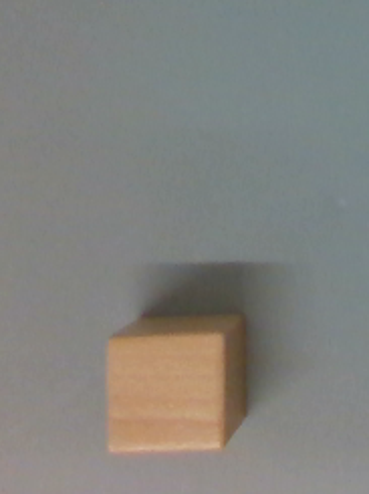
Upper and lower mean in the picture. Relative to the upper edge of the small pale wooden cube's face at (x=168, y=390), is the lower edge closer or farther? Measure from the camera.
Farther.
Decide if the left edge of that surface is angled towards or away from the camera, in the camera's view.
Away.
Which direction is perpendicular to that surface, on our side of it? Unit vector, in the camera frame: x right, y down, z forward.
(-0.23, 0.11, -0.97)
